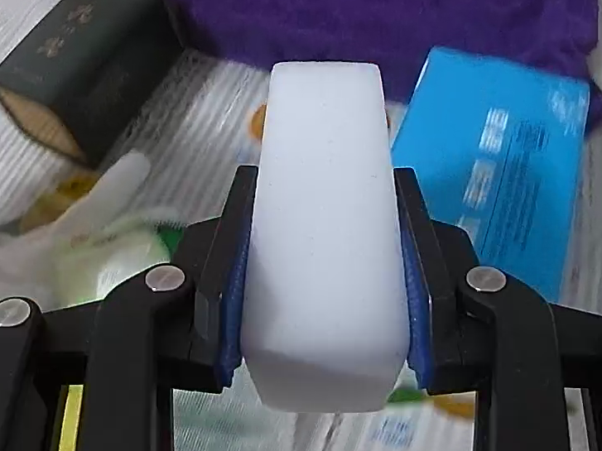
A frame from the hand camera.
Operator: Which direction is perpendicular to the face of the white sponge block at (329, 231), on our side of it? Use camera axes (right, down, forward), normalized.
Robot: [-0.06, -0.55, -0.83]
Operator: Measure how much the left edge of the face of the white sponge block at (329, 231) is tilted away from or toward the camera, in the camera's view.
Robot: away by 1°
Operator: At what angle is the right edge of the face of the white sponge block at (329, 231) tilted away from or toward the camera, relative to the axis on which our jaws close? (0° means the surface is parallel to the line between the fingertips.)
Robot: toward by 1°
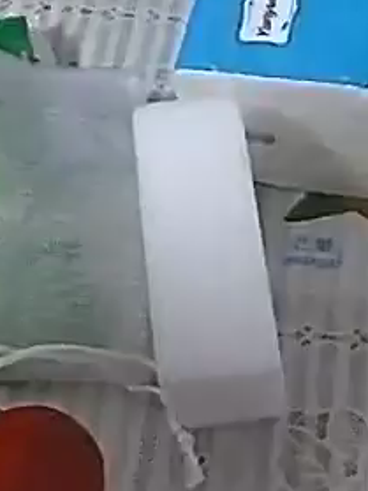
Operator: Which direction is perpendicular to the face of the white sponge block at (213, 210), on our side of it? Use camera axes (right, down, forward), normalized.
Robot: [-0.08, -0.38, -0.92]
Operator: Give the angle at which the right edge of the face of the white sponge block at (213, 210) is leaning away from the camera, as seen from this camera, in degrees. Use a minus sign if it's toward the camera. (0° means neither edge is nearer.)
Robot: -4
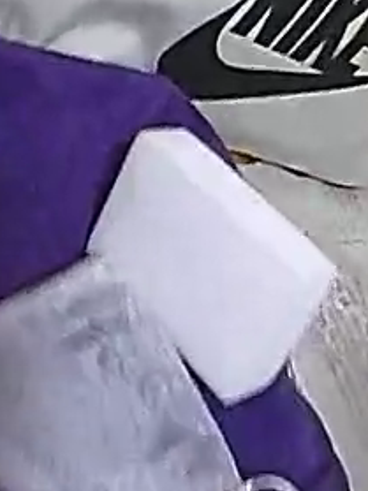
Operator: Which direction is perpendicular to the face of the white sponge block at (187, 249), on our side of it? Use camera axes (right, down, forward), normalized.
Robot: [-0.49, 0.08, -0.87]
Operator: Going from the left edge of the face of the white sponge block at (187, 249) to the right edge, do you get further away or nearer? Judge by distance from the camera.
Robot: nearer
